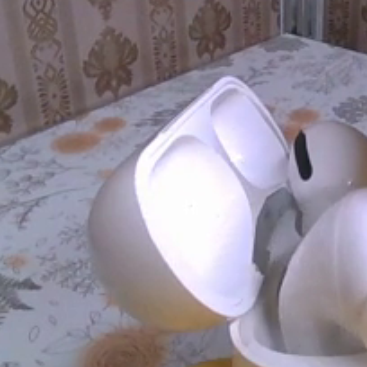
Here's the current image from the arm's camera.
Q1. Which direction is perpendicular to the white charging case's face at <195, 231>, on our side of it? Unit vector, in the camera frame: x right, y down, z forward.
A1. x=0.73, y=-0.42, z=-0.54

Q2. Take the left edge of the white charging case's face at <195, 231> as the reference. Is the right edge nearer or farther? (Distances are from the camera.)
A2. Farther.

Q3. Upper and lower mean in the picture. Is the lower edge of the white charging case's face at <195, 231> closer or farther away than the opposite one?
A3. Closer.

